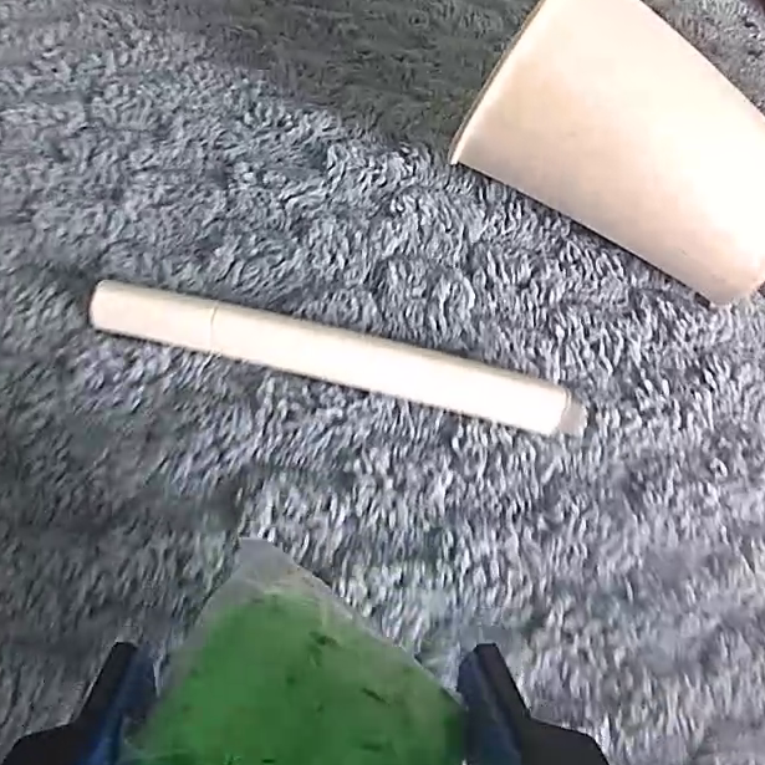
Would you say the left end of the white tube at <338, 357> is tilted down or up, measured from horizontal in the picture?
up
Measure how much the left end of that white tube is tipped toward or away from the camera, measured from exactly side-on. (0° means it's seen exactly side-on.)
0 degrees
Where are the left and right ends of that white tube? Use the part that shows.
<89, 302> and <585, 422>
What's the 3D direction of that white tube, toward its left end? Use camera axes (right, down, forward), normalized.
x=-0.97, y=-0.24, z=-0.07
